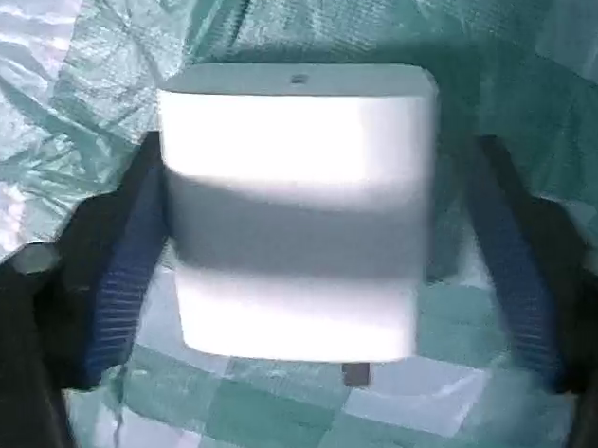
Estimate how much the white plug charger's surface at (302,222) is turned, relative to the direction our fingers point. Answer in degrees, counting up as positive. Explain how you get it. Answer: Normal (right, down, forward): x=-0.09, y=0.43, z=-0.90
Fingers: x=0.03, y=-0.60, z=0.80
Result: 11
